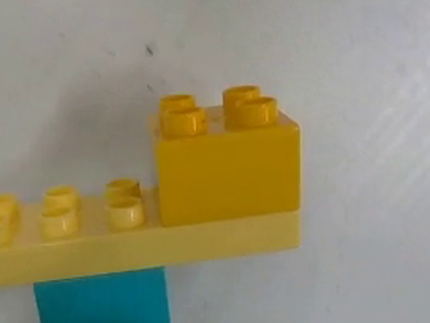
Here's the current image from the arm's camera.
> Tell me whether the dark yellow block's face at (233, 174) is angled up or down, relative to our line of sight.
Down
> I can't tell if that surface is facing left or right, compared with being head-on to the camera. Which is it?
Right
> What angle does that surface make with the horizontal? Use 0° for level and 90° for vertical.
6 degrees
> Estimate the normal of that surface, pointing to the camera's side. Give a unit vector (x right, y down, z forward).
x=0.16, y=0.24, z=-0.96
